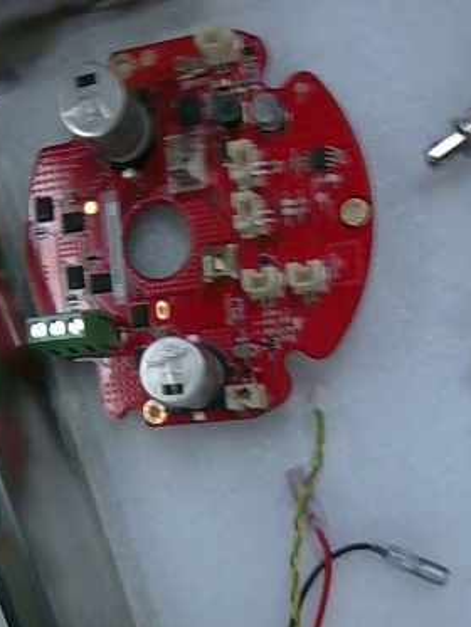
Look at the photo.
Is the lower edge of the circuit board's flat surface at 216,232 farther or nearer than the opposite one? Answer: nearer
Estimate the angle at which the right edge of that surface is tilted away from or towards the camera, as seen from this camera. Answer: 20 degrees towards the camera
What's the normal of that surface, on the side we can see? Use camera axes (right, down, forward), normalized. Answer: x=-0.30, y=-0.15, z=-0.94
